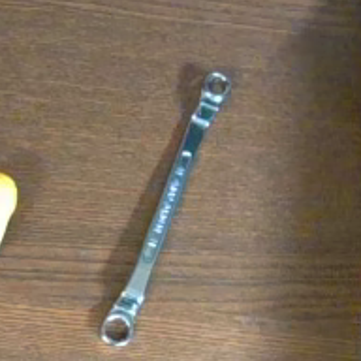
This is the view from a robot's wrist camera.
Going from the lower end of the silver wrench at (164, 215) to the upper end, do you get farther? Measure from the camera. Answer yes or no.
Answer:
yes
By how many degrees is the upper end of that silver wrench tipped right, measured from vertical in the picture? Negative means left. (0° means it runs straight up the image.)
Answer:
21
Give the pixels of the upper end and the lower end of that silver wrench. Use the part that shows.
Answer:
(218, 73) and (113, 345)
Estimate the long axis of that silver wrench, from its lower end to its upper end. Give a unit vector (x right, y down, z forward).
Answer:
x=0.32, y=-0.89, z=0.34
